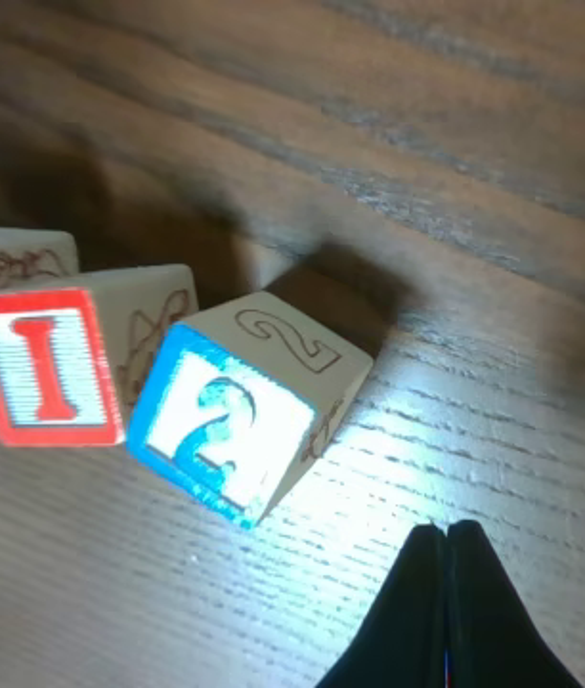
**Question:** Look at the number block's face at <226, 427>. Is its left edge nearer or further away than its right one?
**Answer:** Further away

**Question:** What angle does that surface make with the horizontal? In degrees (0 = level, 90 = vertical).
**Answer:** 1 degree

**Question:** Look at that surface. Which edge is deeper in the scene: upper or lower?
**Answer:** Lower

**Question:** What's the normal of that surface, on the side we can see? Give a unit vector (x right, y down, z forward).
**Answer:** x=-0.43, y=0.24, z=-0.87

